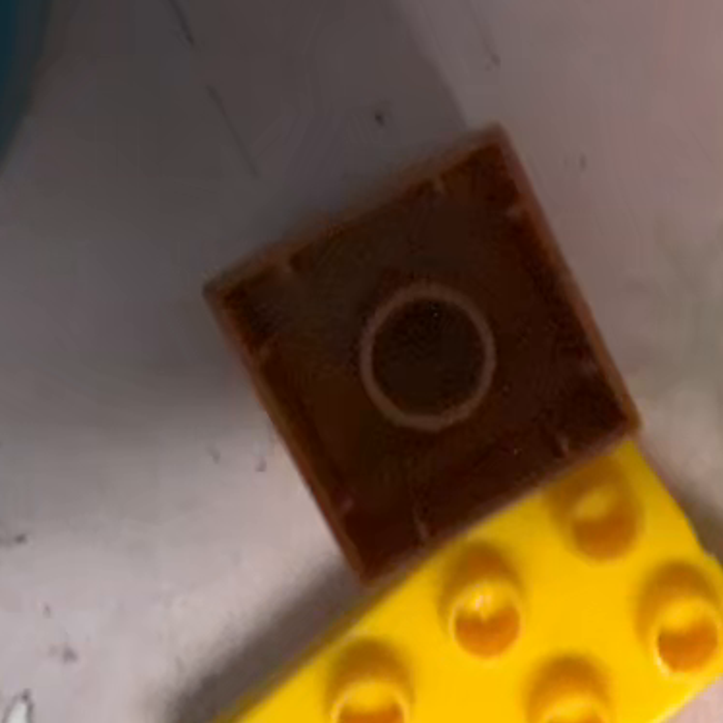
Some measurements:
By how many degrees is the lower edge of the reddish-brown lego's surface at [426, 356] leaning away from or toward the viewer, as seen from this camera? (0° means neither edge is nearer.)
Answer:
9 degrees away
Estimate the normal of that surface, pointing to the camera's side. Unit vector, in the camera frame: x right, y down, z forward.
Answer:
(-0.02, 0.16, -0.99)
